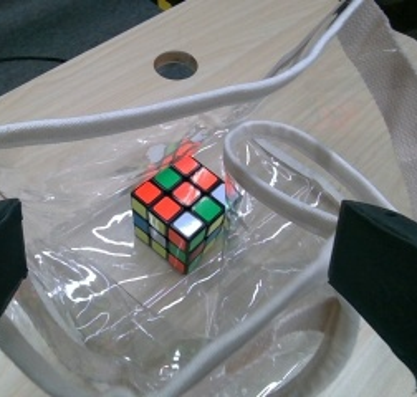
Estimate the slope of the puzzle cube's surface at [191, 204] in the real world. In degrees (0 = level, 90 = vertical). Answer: 4°
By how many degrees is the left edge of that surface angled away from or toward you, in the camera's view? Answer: toward me by 8°
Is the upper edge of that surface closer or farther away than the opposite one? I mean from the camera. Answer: farther away
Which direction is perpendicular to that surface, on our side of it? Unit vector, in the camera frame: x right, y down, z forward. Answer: (0.16, -0.45, -0.88)
